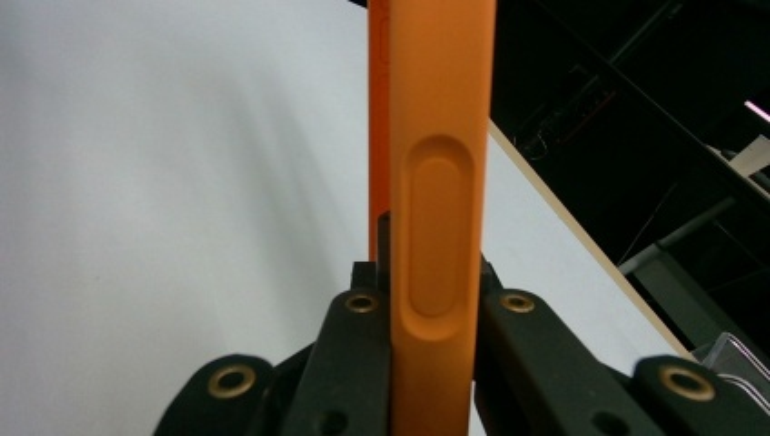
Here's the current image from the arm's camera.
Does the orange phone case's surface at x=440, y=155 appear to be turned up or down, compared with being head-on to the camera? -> down
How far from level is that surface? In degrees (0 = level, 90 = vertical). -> 71 degrees
